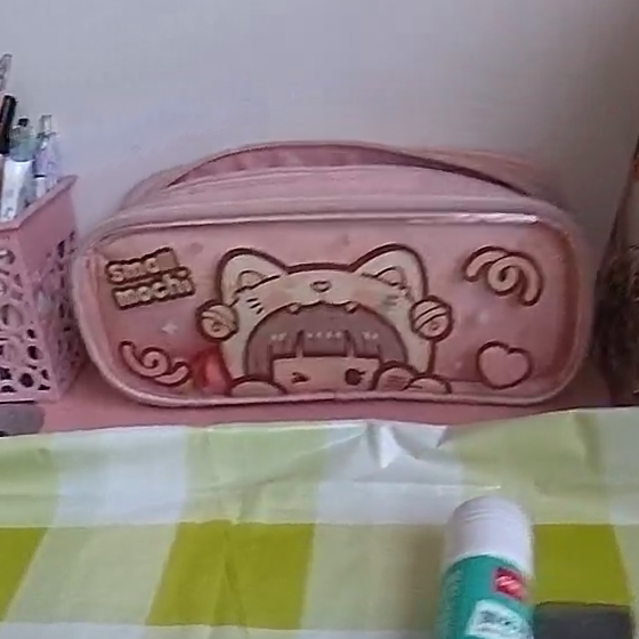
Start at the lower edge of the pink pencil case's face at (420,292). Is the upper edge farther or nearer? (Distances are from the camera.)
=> nearer
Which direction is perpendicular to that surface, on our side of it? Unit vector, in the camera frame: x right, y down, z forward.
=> [-0.02, 0.37, -0.93]
